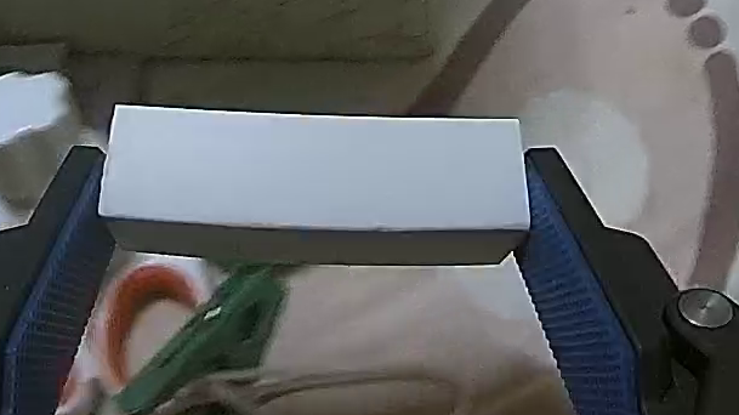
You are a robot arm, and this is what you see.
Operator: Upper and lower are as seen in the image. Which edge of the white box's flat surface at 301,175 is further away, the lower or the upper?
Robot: Upper.
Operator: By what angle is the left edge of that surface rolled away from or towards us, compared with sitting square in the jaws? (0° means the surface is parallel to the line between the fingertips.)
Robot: 3° towards.
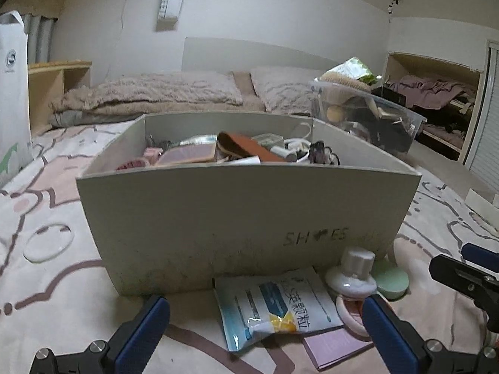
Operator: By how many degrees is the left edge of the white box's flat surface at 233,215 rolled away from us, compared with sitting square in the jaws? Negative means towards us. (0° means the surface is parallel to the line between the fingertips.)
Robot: -16
